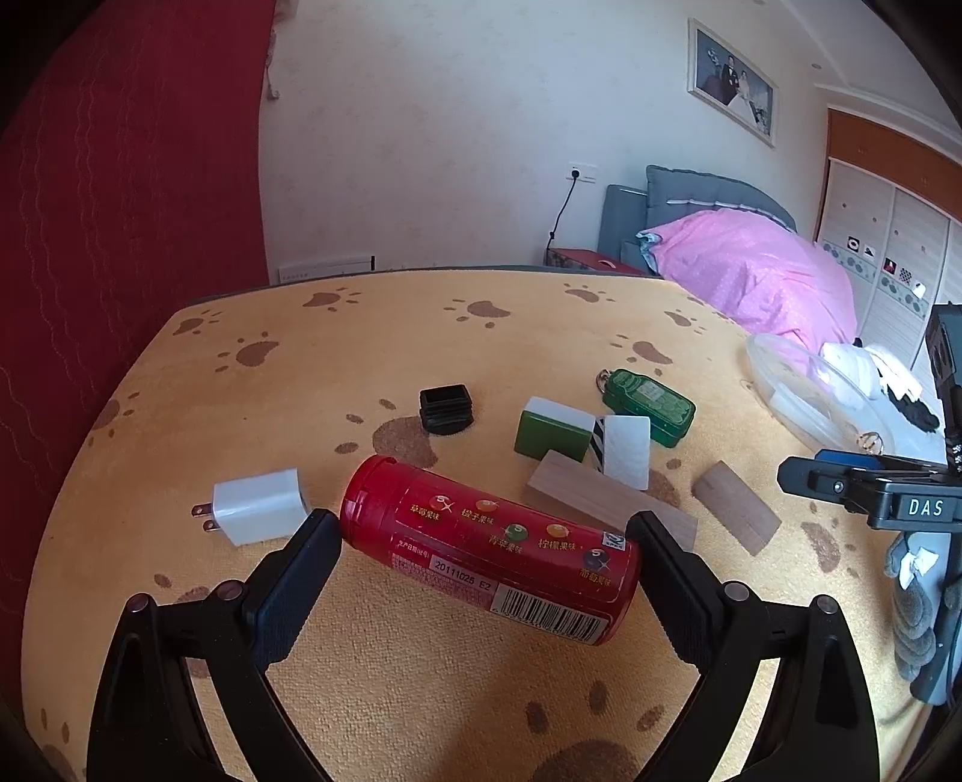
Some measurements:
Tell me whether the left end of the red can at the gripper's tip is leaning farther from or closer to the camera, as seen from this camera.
Farther from the camera

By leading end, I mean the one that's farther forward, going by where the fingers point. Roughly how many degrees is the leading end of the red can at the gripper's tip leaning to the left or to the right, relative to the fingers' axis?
69° to the left

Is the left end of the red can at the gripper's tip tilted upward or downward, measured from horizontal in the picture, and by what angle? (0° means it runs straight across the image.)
21° upward

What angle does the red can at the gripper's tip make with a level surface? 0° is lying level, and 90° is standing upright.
1°

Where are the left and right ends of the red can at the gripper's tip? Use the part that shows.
(346, 488) and (632, 600)

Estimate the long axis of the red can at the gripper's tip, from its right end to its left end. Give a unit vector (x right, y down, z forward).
[-0.91, -0.28, 0.29]

